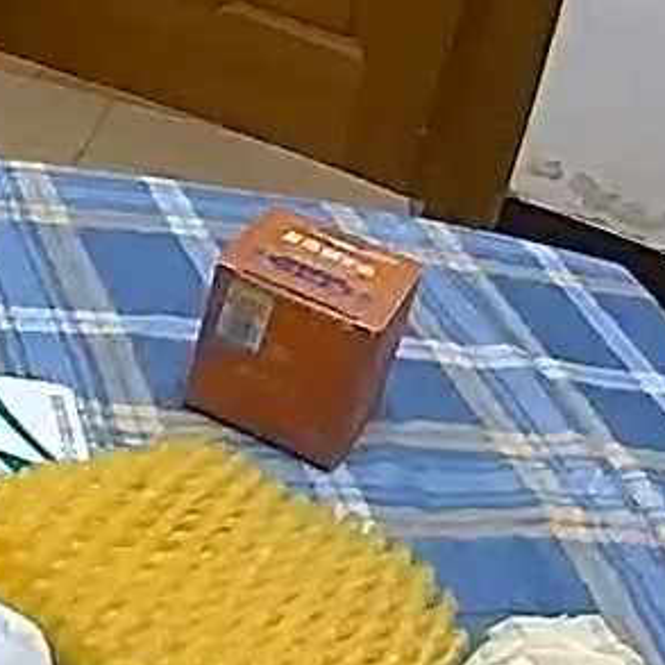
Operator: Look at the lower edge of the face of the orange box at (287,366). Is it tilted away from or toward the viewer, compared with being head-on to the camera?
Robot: away
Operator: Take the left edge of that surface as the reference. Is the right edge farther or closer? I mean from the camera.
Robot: closer
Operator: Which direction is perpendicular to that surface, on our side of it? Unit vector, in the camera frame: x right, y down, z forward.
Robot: x=-0.29, y=0.36, z=-0.89
